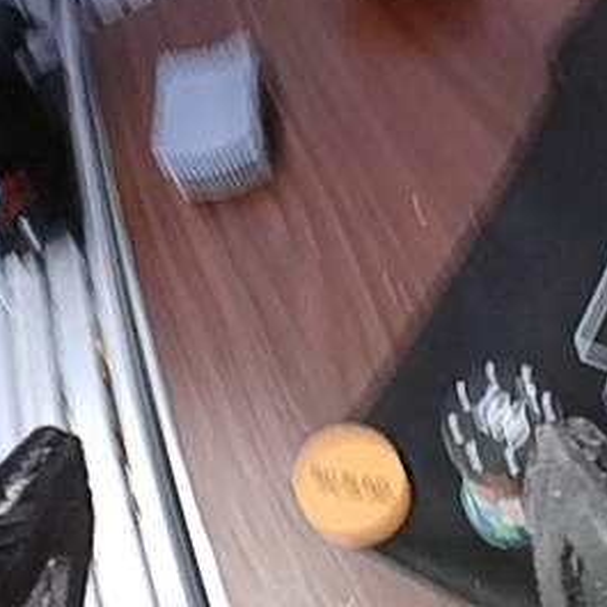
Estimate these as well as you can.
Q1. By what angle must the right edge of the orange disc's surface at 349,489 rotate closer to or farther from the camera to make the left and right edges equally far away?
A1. Turn it 6° farther from the camera.

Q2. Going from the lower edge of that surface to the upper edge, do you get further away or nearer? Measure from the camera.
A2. Further away.

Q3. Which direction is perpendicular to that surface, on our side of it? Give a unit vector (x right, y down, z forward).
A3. [-0.15, -0.40, -0.91]

